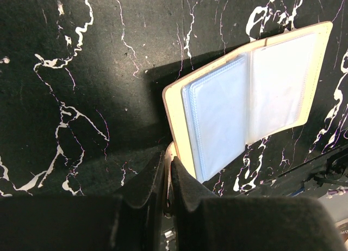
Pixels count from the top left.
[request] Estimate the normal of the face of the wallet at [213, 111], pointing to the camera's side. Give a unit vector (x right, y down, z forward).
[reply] (0.59, 0.38, -0.72)
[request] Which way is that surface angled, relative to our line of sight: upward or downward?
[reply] Down.
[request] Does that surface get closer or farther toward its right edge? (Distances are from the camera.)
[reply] Farther.
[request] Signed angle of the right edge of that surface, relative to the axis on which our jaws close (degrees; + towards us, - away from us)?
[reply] -35
